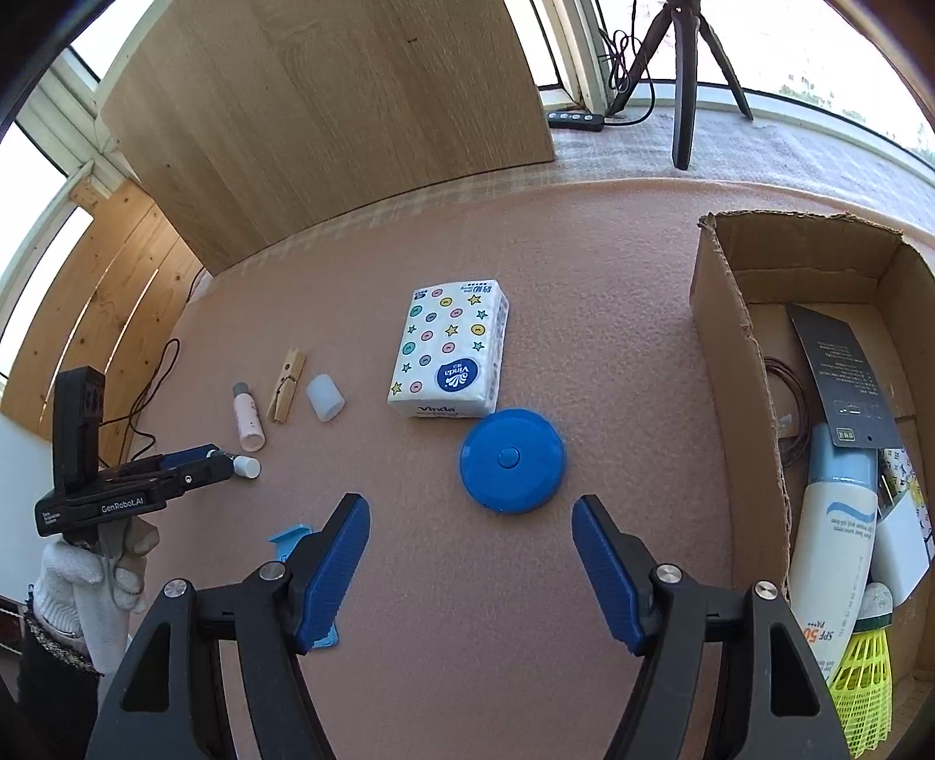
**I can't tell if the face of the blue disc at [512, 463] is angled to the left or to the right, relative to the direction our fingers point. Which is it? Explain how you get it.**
Normal (right, down, forward): [-0.35, -0.42, -0.84]
Fingers: [0.00, -0.19, 0.98]
Result: Left.

